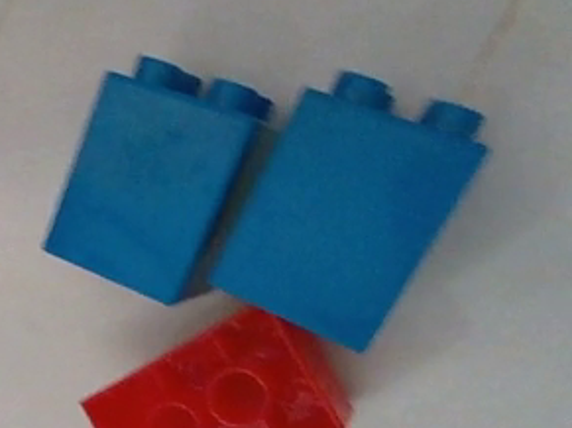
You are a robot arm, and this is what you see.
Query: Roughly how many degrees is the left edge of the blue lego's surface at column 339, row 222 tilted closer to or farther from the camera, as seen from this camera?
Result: Farther from the camera by 5 degrees.
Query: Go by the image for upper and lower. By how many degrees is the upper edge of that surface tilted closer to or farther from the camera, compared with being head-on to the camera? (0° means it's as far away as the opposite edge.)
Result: 0 degrees.
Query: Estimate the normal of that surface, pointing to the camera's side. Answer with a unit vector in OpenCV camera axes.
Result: x=-0.15, y=-0.01, z=-0.99
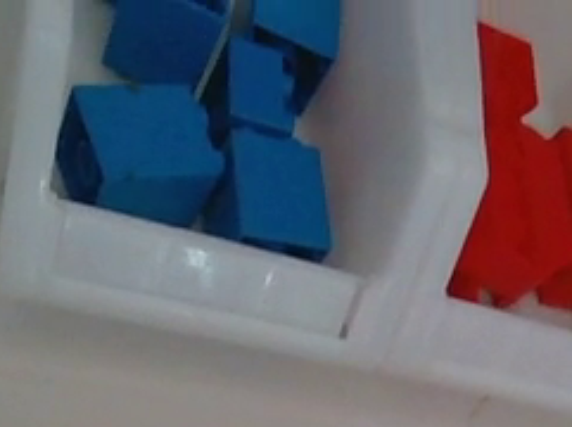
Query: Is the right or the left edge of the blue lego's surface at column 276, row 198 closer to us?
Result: The left edge.
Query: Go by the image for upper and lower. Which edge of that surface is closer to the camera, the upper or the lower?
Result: The lower edge.
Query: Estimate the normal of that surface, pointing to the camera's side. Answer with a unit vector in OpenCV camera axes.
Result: x=0.39, y=-0.54, z=-0.74
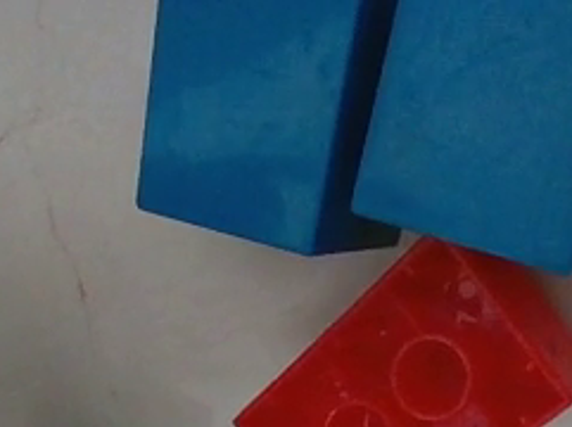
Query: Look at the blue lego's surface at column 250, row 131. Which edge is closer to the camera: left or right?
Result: The right edge.
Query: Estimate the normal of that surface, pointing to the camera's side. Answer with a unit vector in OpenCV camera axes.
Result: x=-0.49, y=0.02, z=-0.87
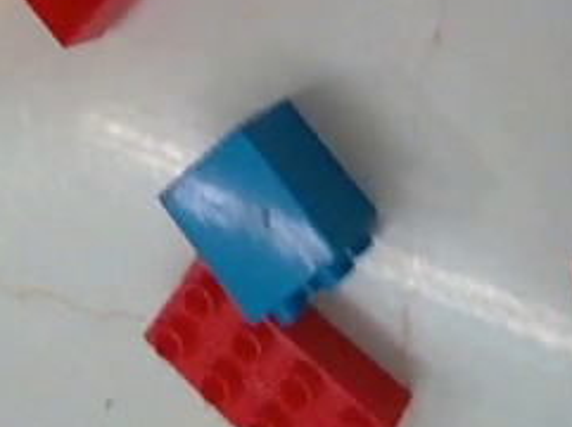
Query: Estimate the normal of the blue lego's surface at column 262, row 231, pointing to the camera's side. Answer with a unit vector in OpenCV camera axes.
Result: x=-0.36, y=0.30, z=-0.88
